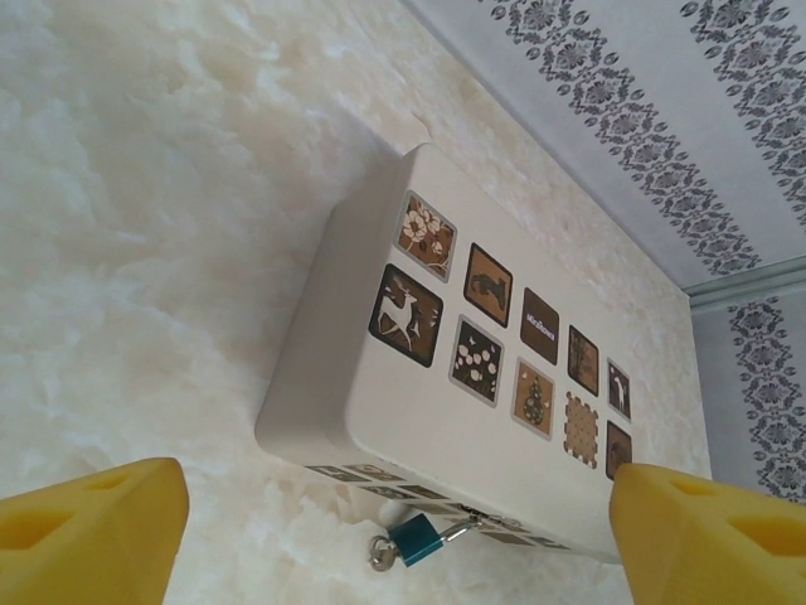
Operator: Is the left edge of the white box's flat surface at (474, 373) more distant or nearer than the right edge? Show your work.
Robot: Normal (right, down, forward): [0.67, -0.25, -0.70]
Result: nearer
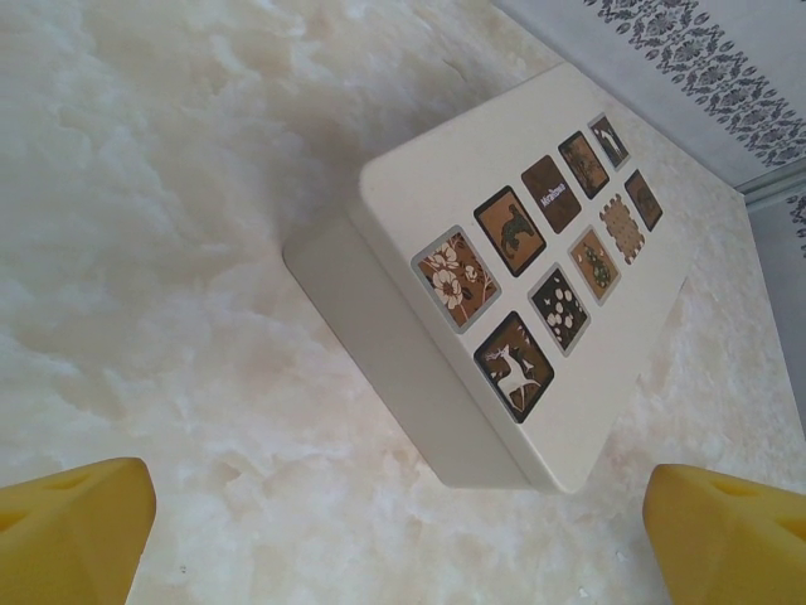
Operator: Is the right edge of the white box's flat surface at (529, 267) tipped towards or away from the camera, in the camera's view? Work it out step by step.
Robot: Normal (right, down, forward): [0.57, -0.28, -0.77]
Result: away
